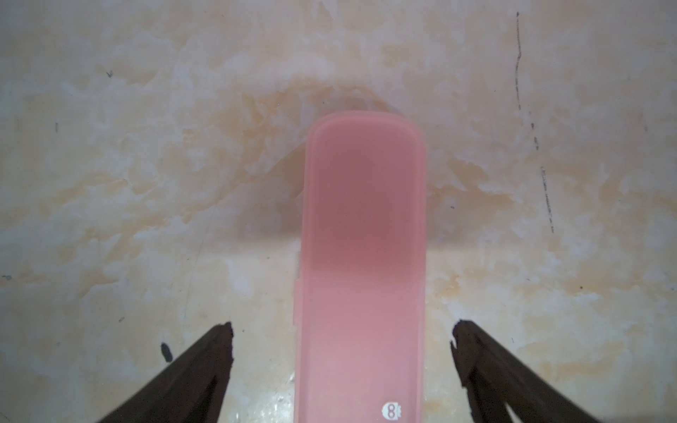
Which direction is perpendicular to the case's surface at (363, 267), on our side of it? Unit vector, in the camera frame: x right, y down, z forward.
[0.02, -0.02, -1.00]
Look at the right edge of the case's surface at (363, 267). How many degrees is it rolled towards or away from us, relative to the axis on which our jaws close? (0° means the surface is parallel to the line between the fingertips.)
2° away.
